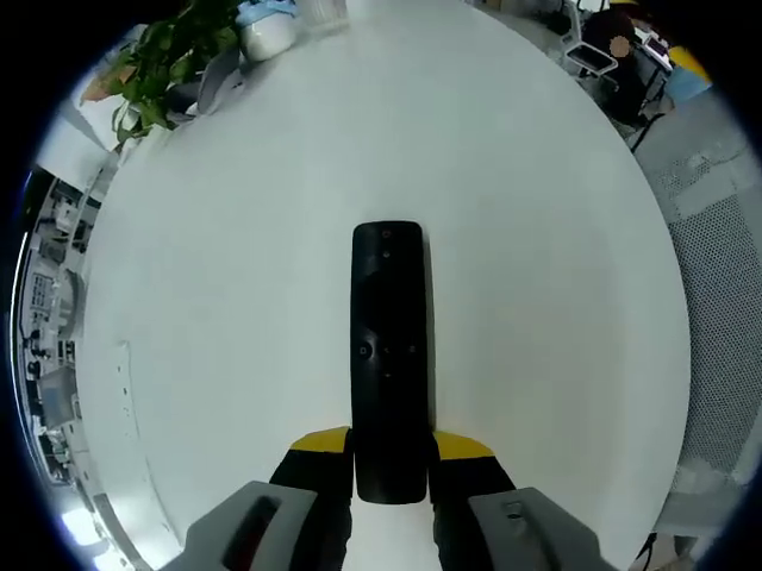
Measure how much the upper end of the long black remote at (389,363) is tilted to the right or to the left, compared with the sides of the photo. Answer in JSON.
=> {"direction": "left", "degrees": 1}
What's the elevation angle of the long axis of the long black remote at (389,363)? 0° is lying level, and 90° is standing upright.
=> 4 degrees
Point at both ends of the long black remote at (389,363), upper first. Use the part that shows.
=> (388,221) and (392,504)
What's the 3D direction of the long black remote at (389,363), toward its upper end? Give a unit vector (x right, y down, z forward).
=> x=0.00, y=-0.95, z=0.30
